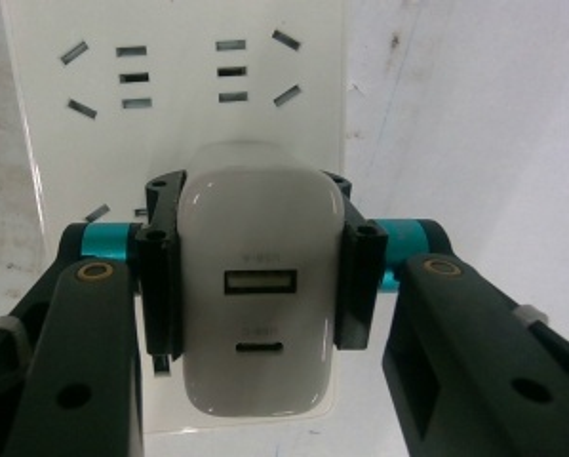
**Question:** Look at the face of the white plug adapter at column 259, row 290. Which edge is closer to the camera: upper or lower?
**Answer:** Upper

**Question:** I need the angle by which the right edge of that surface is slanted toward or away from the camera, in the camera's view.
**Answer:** Away by 7°

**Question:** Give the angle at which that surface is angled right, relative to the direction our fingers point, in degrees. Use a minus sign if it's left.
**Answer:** 0

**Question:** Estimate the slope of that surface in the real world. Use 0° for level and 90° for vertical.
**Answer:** 3°

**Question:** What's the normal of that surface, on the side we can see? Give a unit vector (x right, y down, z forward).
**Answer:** x=0.18, y=0.26, z=-0.95

